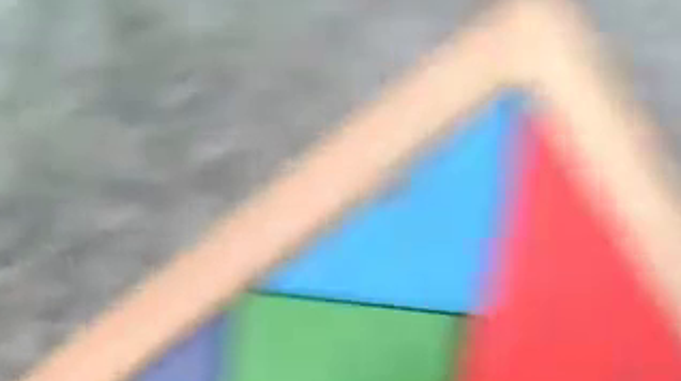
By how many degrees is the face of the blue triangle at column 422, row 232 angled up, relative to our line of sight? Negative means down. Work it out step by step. Normal (right, down, forward): x=-0.03, y=-0.05, z=-1.00
Result: 0
